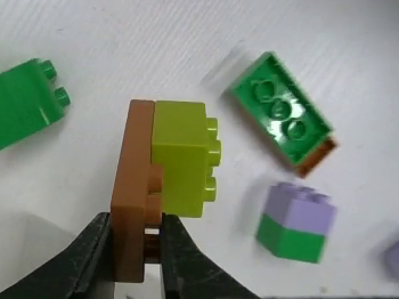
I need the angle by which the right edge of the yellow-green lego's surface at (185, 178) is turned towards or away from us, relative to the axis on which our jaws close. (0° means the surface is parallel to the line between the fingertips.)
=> 1 degree towards us.
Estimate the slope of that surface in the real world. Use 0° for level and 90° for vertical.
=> 20 degrees.
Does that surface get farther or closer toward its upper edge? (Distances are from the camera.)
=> Closer.
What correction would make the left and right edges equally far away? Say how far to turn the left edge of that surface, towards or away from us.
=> Turn it 3 degrees away from us.
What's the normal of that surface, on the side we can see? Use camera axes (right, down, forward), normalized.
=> x=0.08, y=0.48, z=-0.88
